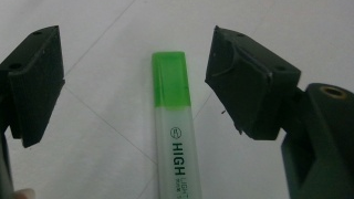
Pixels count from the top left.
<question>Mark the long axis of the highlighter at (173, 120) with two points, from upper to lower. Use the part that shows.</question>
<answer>(166, 51) and (181, 198)</answer>
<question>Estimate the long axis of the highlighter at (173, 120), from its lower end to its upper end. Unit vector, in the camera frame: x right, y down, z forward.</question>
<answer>[-0.09, -0.98, 0.18]</answer>
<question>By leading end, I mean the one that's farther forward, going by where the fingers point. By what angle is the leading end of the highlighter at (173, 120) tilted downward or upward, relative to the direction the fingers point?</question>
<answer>Upward by 54°</answer>
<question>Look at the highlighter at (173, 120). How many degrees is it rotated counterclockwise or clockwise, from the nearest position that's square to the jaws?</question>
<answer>Counterclockwise by 2°</answer>
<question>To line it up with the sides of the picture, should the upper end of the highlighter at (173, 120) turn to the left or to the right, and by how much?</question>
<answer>Turn it to the right by 6°</answer>
